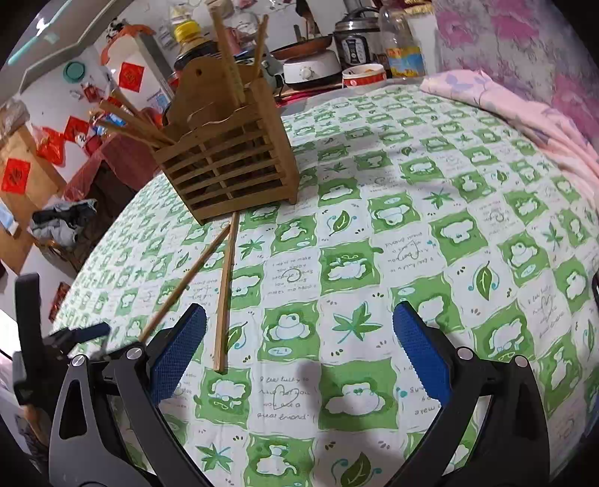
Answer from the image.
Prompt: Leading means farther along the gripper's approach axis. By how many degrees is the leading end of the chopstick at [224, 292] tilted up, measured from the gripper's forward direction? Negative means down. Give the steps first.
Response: Ends: upper [236, 211]; lower [219, 373]
Axis, lower to upper (right, down, forward): x=-0.10, y=-0.70, z=0.71
Fingers: x=0.00, y=-0.27, z=0.96
Result: 29

